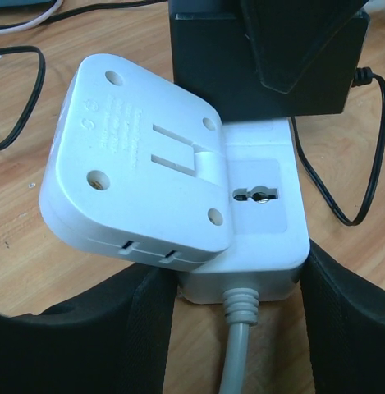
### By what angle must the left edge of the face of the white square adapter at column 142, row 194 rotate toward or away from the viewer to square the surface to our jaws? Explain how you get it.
Normal (right, down, forward): x=0.52, y=-0.49, z=-0.70
Line between the fingertips: x=0.99, y=0.02, z=-0.15
Result: Turn it away from the viewer by 38°

